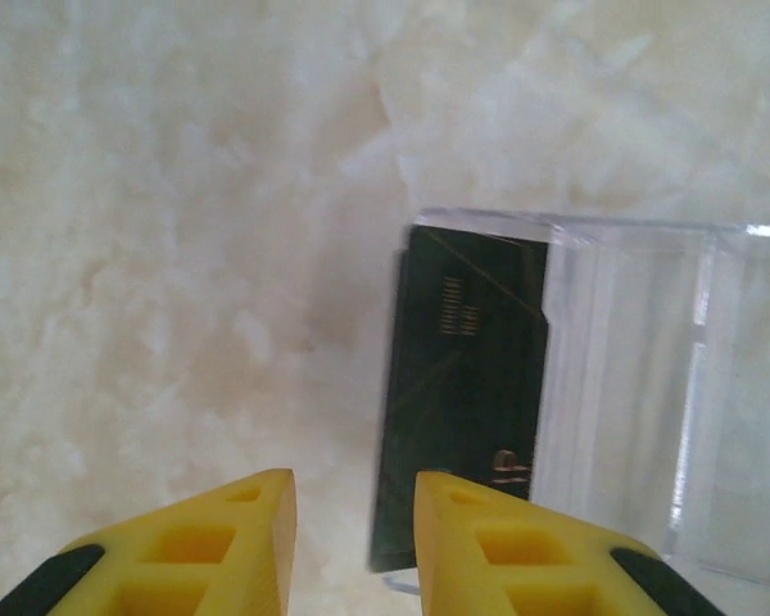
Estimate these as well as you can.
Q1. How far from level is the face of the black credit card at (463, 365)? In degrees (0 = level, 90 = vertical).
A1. 28 degrees

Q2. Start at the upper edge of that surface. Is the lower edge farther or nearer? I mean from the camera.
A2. farther

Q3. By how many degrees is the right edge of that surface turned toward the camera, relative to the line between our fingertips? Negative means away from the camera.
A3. -5

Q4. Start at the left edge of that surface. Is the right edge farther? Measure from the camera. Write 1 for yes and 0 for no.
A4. 1

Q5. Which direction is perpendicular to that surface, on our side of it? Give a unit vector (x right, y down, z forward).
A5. (0.15, 0.09, -0.98)

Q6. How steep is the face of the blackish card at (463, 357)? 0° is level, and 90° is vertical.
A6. 28 degrees

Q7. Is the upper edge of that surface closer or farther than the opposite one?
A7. closer

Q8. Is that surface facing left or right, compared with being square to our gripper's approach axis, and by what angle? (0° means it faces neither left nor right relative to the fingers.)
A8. right by 5 degrees

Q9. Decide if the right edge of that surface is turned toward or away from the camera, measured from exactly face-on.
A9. away from the camera

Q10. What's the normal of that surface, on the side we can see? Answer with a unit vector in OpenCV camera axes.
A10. (0.14, 0.10, -0.99)

